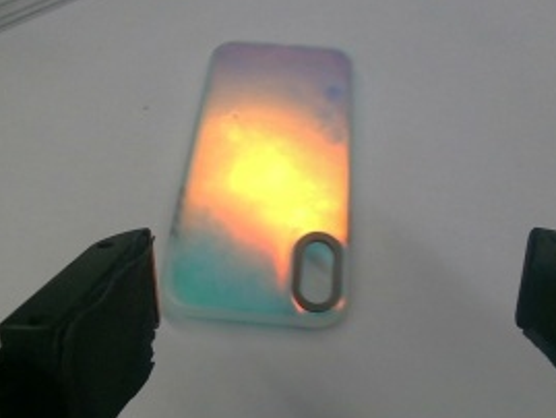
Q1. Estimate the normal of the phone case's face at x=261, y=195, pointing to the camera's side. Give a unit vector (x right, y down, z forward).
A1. (0.02, -0.47, -0.88)

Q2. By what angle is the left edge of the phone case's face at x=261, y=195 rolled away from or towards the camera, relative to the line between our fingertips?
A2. towards by 3°

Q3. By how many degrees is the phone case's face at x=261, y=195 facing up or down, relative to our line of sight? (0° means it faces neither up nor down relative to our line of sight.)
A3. up by 30°

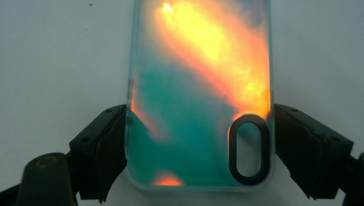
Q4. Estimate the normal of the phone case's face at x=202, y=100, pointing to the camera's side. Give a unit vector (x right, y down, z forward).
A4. (0.00, -0.13, -0.99)

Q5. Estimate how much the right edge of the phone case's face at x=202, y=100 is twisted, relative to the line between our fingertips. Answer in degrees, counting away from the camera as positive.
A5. 0

